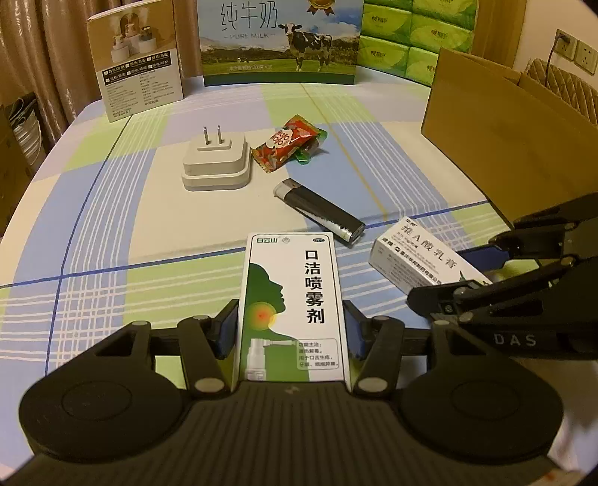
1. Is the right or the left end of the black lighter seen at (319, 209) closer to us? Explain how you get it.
Ends: left (277, 183); right (360, 235)
Axis, right to left (right, down, forward): [-0.75, -0.54, 0.40]
Result: Right
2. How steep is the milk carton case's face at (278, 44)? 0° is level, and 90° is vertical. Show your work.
Normal (right, down, forward): [0.08, 0.77, -0.64]
Up: [0.05, -0.62, -0.78]
Result: 88 deg
